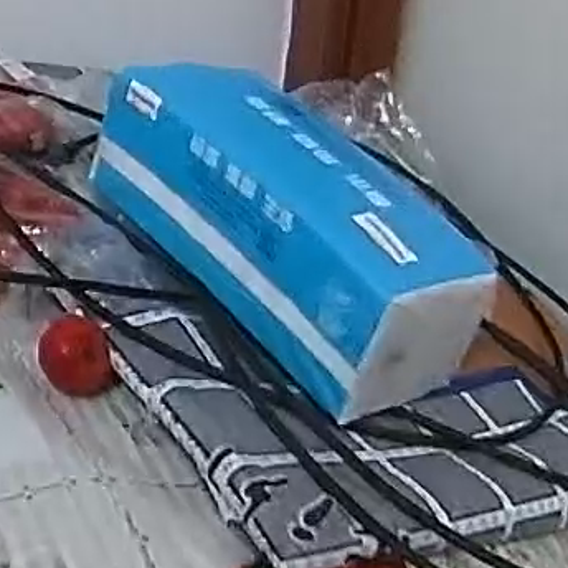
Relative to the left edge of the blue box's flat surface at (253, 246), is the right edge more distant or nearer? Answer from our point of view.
Nearer

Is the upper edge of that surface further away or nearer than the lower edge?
Nearer

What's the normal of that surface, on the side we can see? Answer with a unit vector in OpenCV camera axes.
(-0.64, 0.14, -0.75)

